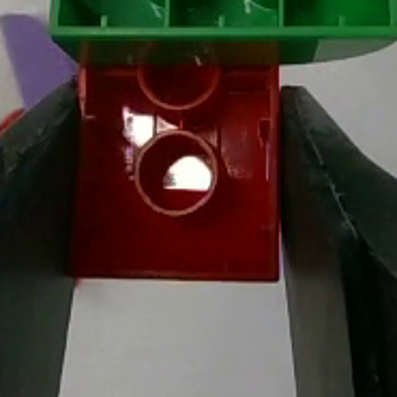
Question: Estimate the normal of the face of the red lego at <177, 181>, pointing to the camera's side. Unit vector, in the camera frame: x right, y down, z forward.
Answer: x=-0.09, y=-0.11, z=-0.99

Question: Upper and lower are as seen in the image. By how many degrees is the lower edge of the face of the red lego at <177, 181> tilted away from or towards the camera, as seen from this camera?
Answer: 8° towards

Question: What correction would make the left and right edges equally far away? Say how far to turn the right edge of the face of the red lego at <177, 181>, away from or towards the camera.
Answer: turn it 7° away from the camera

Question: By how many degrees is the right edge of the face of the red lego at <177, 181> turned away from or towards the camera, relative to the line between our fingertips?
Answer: 4° towards

